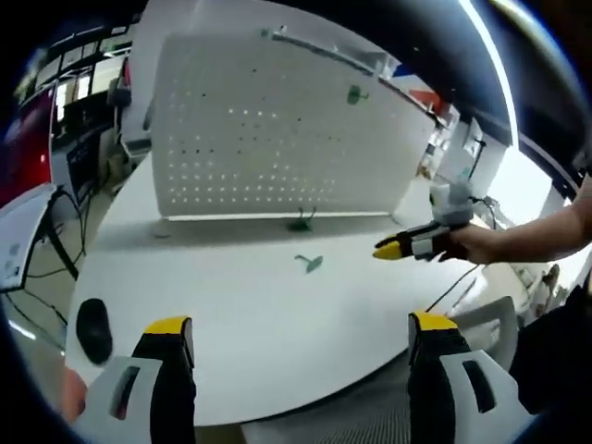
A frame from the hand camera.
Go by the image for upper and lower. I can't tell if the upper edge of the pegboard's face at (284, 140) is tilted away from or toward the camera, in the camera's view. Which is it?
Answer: toward
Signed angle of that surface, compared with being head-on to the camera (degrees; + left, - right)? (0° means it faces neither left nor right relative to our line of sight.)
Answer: -19
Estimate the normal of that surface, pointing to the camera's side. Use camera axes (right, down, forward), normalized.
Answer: (0.36, 0.62, -0.70)
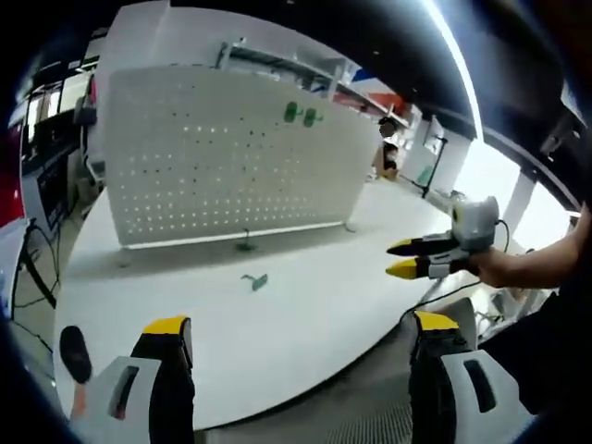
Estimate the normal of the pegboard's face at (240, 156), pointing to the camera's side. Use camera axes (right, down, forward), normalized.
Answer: (0.51, 0.55, -0.66)
